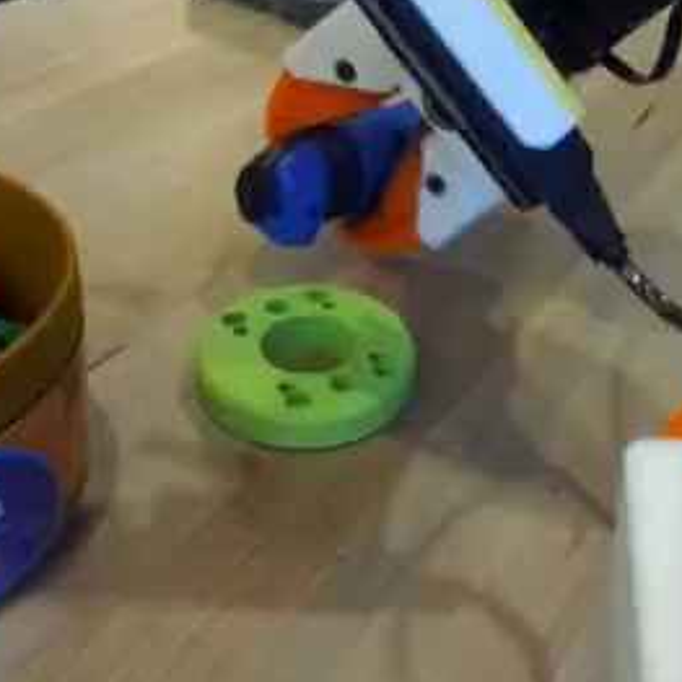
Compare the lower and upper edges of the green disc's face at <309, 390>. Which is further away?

Upper.

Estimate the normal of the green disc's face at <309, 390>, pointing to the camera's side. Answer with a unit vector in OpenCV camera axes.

x=0.01, y=-0.77, z=-0.64

